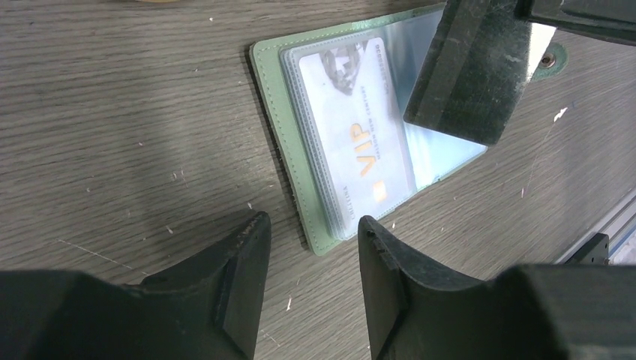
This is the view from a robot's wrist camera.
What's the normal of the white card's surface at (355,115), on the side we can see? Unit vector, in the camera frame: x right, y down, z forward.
x=0.56, y=0.10, z=-0.82

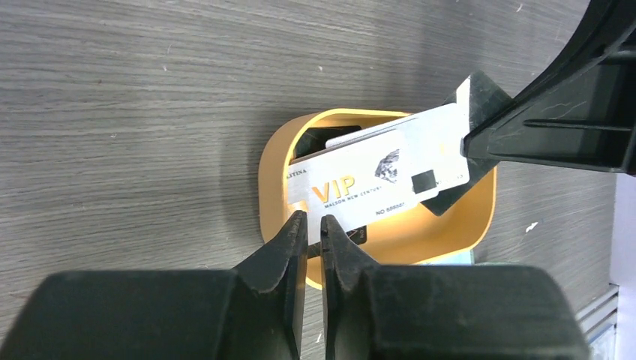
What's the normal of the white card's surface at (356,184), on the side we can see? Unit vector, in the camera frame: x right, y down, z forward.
x=0.11, y=0.19, z=-0.98

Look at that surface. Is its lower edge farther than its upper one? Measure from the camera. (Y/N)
Y

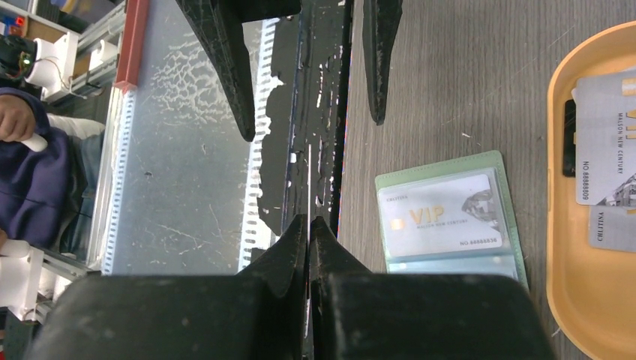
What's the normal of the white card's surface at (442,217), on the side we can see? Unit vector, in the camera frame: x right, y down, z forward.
x=-0.56, y=-0.13, z=-0.81

